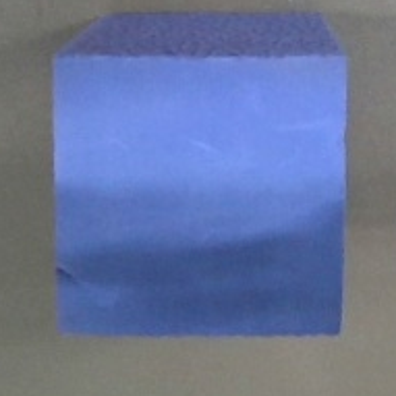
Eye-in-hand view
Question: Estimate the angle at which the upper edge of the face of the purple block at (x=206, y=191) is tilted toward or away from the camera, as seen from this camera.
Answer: Toward by 20 deg.

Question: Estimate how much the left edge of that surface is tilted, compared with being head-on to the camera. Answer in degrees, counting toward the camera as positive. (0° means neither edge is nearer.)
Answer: -1

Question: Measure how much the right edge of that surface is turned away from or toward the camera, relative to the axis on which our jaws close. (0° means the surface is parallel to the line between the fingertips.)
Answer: 0 deg.

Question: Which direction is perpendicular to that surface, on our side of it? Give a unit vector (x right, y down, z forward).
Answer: (-0.03, 0.35, -0.93)

